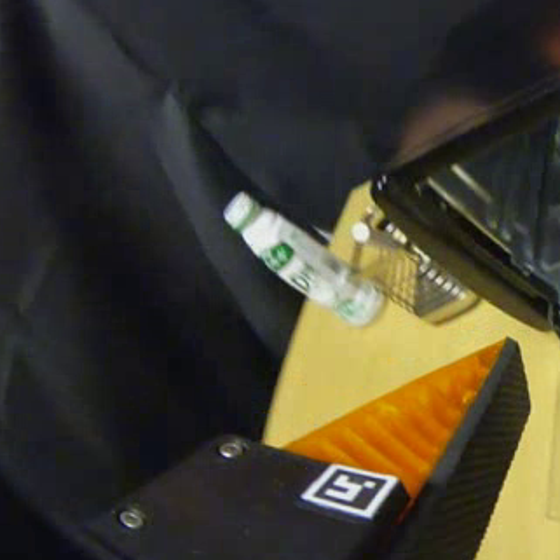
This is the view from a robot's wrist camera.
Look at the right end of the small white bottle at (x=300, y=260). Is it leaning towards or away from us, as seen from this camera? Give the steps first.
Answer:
Ends: right (x=376, y=316); left (x=230, y=200)
Axis, left to right (right, down, forward): [0.76, 0.62, 0.19]
Result: away
